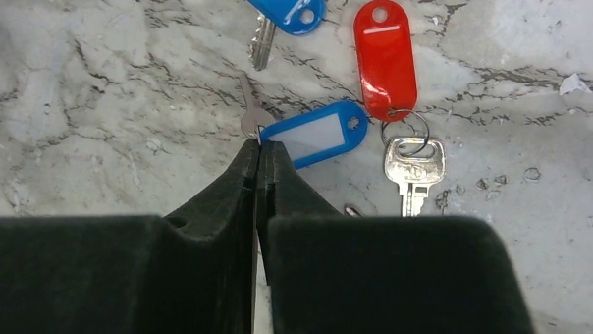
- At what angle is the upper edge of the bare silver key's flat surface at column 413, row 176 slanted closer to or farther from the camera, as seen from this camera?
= 19 degrees closer
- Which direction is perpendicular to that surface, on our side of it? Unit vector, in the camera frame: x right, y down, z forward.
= x=-0.15, y=0.31, z=-0.94
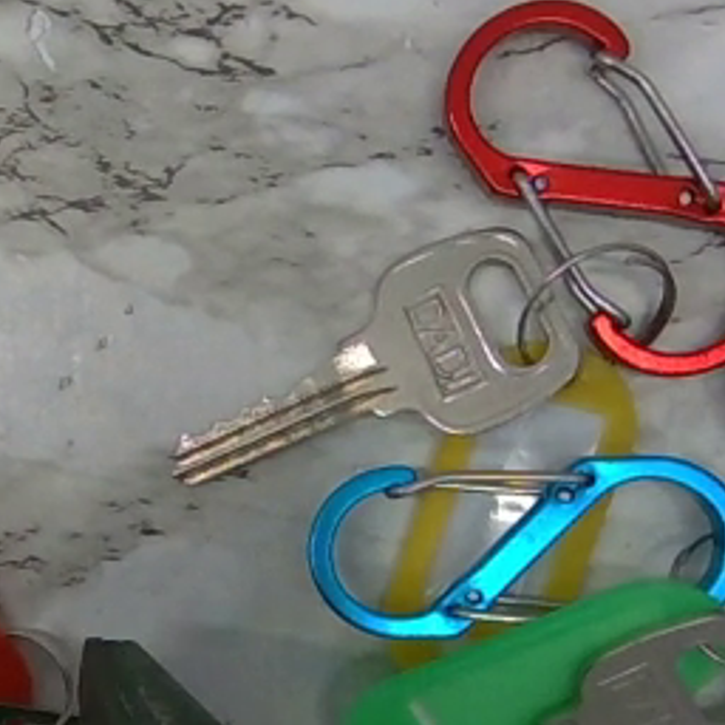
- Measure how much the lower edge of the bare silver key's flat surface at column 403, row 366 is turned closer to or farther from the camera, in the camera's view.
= 6 degrees closer
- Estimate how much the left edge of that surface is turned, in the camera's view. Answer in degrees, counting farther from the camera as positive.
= 3
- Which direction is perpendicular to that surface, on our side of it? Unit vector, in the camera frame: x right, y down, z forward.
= x=-0.08, y=-0.10, z=-0.99
